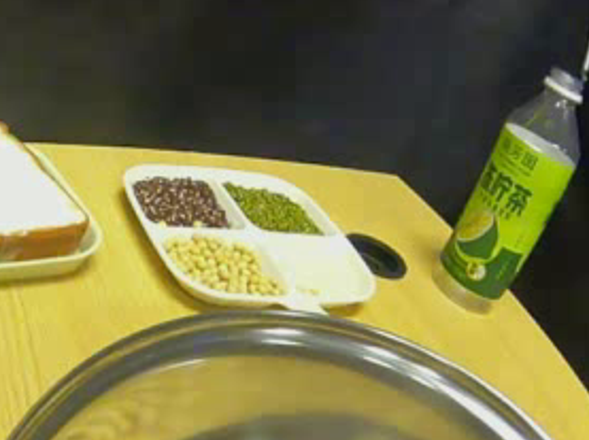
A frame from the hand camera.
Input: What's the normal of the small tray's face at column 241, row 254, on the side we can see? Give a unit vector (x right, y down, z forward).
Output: [0.33, -0.81, -0.49]
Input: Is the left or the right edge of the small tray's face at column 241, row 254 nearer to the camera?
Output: The left edge.
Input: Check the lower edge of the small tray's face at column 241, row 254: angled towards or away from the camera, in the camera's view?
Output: Towards.
